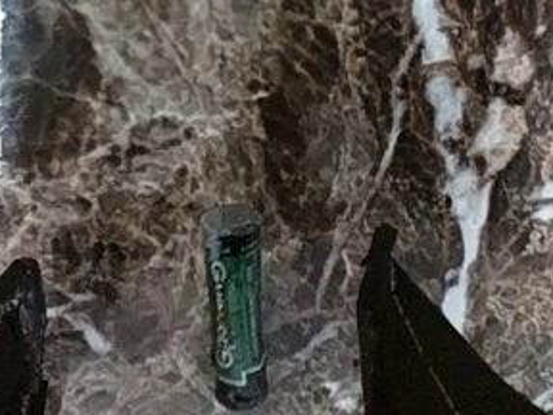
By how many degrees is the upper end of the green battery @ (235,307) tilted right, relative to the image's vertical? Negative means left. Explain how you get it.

Ends: upper (233,206); lower (237,408)
Result: -1

